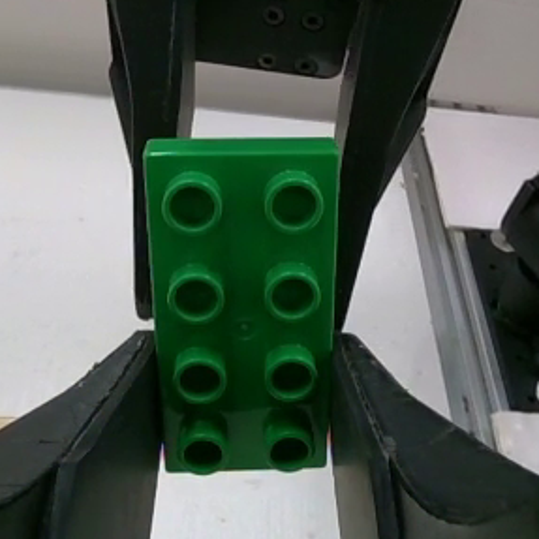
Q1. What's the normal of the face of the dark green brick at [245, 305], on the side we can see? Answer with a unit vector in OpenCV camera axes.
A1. x=0.08, y=0.41, z=-0.91

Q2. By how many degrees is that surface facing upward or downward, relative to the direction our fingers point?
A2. Up by 27 degrees.

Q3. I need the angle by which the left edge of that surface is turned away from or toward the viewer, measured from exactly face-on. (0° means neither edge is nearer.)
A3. Toward by 3 degrees.

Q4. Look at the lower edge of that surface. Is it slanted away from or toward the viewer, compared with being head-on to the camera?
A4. Away.

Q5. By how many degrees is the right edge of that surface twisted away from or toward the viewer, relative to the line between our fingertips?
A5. Away by 5 degrees.

